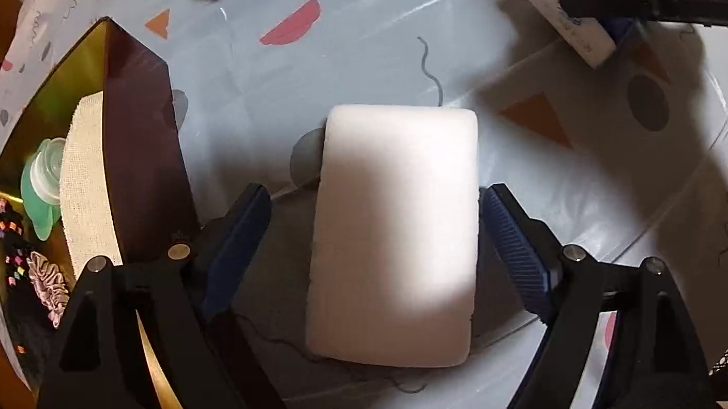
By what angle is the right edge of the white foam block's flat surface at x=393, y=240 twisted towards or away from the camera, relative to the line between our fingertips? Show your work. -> Normal (right, down, forward): (-0.15, -0.15, -0.98)
Line between the fingertips: (1.00, 0.01, -0.02)
Result: Towards by 7 degrees.
